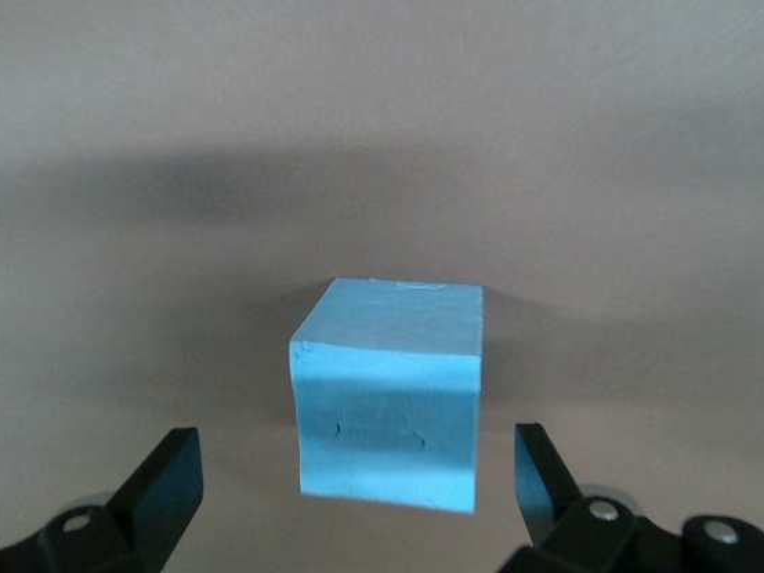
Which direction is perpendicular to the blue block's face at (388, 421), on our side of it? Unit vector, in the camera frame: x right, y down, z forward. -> [-0.18, 0.35, -0.92]
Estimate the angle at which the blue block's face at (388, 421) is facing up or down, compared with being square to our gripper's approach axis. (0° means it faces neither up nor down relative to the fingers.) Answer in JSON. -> {"direction": "down", "degrees": 10}
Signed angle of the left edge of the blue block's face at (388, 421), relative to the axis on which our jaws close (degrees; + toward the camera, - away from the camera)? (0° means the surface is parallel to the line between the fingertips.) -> -9
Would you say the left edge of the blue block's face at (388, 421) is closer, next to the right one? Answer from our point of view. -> no
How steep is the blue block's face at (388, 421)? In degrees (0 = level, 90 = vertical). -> 1°
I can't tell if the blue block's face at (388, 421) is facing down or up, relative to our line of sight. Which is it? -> down
